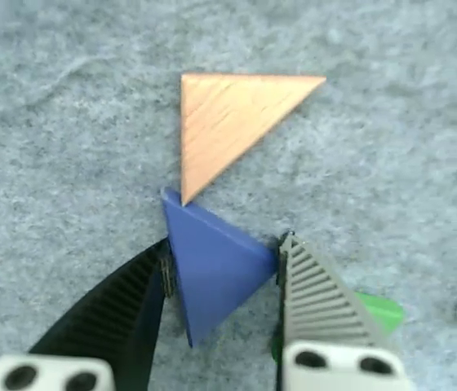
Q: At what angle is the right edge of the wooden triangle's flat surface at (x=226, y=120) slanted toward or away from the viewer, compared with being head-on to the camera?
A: 3 degrees away
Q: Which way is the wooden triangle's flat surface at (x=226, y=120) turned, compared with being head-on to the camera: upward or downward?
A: Down
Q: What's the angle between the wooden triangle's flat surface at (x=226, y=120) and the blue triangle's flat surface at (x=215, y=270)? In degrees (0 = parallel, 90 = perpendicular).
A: 3 degrees
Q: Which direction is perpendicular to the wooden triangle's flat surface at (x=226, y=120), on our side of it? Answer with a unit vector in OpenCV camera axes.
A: (0.05, 0.46, -0.89)
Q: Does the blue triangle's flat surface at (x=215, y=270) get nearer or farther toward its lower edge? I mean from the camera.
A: Farther
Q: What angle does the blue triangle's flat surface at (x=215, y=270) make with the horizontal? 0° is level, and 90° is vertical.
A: 6 degrees
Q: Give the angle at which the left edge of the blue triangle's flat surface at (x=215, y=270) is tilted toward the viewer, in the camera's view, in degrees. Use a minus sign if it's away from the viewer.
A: 3
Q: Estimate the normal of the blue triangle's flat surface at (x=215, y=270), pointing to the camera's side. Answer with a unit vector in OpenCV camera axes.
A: (0.08, 0.41, -0.91)
